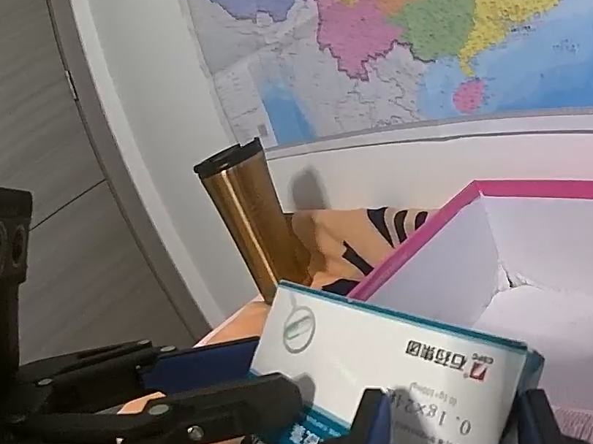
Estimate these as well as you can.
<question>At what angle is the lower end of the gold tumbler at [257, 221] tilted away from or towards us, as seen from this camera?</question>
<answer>20° away.</answer>
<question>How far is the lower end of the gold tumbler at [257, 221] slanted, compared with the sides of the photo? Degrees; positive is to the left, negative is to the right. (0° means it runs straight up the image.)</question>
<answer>-26</answer>
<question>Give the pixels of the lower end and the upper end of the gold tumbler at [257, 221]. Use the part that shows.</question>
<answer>[293, 292] and [224, 149]</answer>
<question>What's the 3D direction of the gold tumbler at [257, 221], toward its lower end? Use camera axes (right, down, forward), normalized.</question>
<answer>x=0.40, y=0.84, z=0.36</answer>
